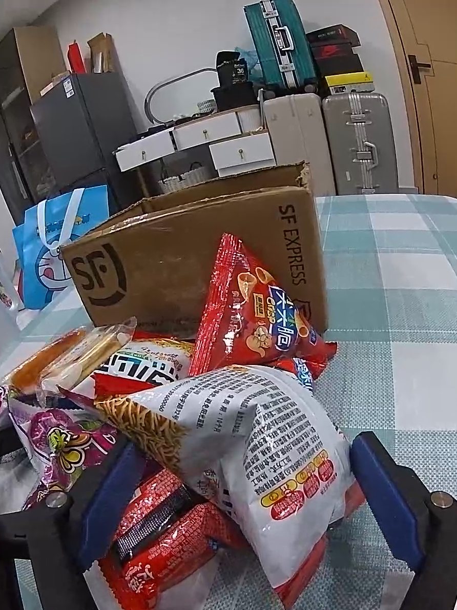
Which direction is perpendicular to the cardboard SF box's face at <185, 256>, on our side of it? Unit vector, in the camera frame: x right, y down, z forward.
(-0.30, 0.51, -0.80)
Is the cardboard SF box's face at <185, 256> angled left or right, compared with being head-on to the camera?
Left.
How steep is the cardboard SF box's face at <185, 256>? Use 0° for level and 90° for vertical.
87 degrees.
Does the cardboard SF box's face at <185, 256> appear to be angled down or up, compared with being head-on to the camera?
Down.
